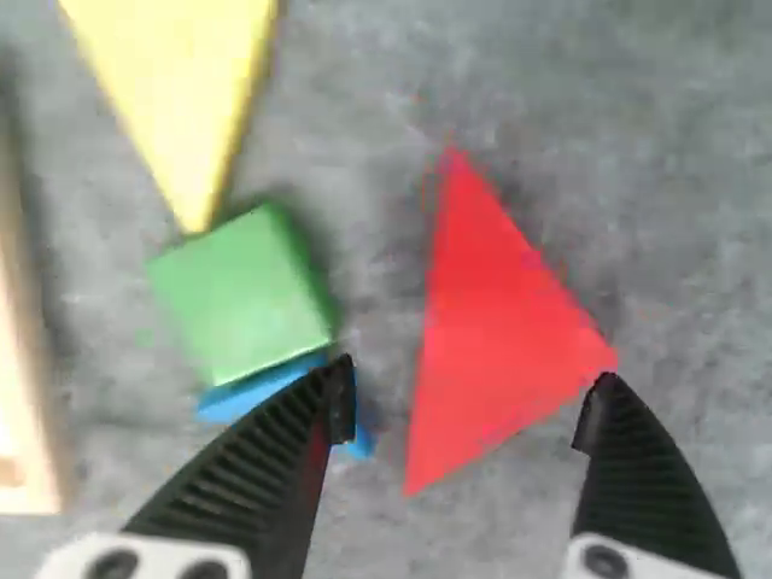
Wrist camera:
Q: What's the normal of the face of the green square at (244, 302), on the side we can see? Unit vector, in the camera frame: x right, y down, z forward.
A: [-0.11, 0.30, -0.95]
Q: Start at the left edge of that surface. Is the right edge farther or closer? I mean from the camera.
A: closer
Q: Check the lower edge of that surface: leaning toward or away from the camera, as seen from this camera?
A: away from the camera
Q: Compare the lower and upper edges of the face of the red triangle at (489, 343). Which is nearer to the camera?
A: the upper edge
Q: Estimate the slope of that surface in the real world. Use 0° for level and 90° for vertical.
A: 3 deg
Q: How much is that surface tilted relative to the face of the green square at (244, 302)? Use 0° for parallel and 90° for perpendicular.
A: 6 deg
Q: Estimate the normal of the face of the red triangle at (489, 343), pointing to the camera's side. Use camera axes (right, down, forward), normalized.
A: [-0.09, 0.39, -0.92]
